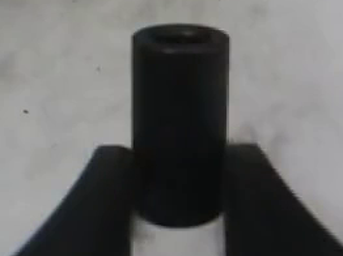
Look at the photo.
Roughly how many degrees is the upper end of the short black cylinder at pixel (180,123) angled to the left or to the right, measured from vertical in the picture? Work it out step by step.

Ends: upper (182,25); lower (177,226)
Result: 2 degrees right

